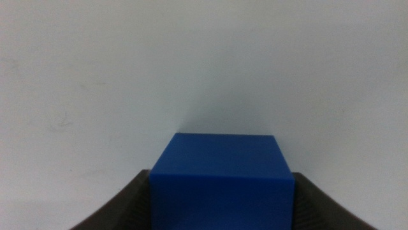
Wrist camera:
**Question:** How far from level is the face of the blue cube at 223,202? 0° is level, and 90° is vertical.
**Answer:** 3°.

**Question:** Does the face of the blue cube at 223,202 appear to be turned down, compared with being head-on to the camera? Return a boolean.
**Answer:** True

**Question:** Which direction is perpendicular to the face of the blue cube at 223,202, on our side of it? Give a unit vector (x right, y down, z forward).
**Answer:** x=-0.04, y=0.18, z=-0.98

